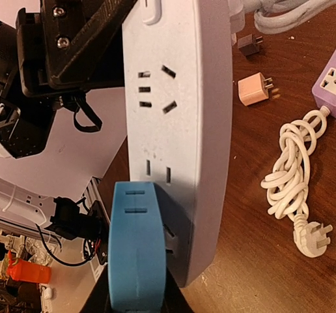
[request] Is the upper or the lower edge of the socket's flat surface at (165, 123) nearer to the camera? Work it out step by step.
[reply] Normal (right, down, forward): [-0.65, 0.23, -0.72]
Result: Upper.
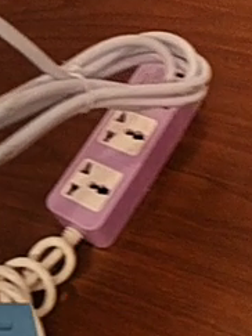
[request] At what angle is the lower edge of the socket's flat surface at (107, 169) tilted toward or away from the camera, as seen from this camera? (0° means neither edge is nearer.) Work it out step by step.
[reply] Normal (right, down, forward): [-0.23, -0.51, -0.83]
Result: 32° toward.
